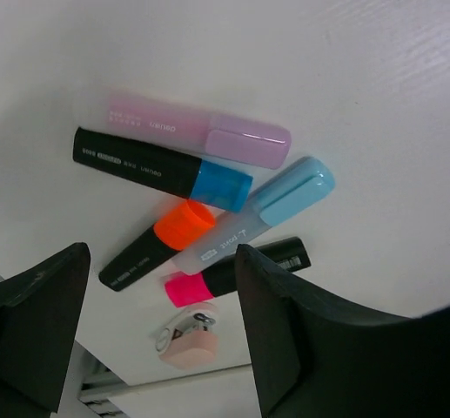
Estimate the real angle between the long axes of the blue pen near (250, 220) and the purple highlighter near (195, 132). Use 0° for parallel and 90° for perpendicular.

58°

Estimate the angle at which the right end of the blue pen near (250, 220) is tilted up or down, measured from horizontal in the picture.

up by 35°

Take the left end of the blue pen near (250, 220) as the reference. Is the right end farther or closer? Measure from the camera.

closer

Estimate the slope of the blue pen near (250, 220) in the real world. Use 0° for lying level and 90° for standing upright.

0°

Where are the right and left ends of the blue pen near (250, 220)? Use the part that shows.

(326, 167) and (179, 270)

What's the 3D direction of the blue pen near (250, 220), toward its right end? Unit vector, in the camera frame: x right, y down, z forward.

x=0.73, y=-0.56, z=-0.40

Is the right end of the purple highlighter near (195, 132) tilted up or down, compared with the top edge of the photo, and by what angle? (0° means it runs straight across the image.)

down by 13°

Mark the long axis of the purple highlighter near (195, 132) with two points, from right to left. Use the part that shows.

(287, 153) and (104, 110)

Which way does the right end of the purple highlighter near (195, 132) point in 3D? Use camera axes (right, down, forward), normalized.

x=0.97, y=0.24, z=0.10

